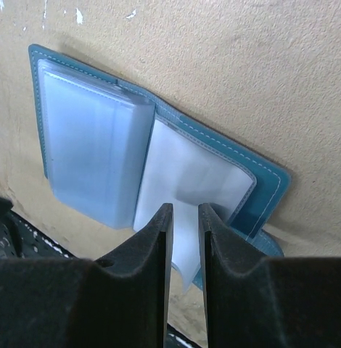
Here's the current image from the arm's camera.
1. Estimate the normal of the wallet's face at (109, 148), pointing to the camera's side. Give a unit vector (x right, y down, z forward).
(-0.44, 0.49, -0.75)
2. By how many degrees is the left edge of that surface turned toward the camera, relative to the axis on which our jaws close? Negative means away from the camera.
-23
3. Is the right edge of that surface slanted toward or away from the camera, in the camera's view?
Toward
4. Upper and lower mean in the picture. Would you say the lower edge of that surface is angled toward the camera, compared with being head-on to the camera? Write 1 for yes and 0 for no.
0
